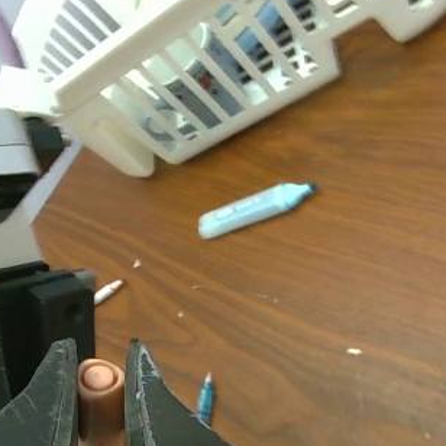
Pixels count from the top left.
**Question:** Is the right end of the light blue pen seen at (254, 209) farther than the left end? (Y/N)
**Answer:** N

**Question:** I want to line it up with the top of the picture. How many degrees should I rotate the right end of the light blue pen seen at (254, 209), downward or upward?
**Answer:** Turn it down by 21°

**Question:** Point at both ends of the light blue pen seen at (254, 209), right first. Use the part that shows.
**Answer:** (315, 186) and (197, 230)

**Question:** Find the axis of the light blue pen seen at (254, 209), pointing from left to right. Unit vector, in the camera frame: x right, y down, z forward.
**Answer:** [0.85, -0.31, -0.41]

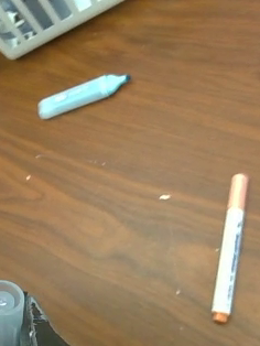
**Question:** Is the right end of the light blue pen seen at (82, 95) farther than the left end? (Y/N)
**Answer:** N

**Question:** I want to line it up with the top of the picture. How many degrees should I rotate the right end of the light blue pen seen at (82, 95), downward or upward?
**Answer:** Turn it down by 21°

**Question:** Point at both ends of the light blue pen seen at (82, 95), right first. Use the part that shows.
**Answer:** (129, 77) and (37, 112)

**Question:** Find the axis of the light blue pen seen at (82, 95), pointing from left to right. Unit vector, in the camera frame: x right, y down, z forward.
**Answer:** [0.95, -0.25, -0.17]

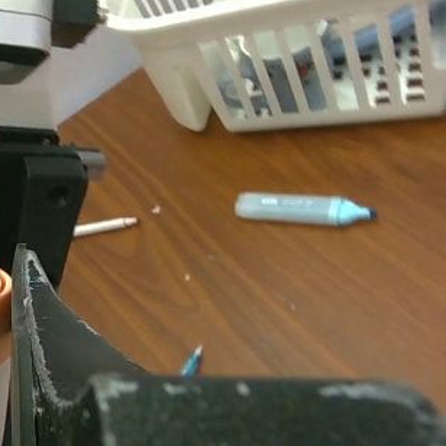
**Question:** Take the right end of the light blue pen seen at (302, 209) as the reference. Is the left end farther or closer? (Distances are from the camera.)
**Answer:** Farther

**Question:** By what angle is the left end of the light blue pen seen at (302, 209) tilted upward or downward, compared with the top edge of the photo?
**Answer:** Up by 5°

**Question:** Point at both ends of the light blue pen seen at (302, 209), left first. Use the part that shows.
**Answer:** (235, 204) and (375, 215)

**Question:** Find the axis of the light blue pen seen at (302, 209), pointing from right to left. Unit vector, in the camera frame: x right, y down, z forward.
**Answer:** [-0.93, -0.10, 0.37]

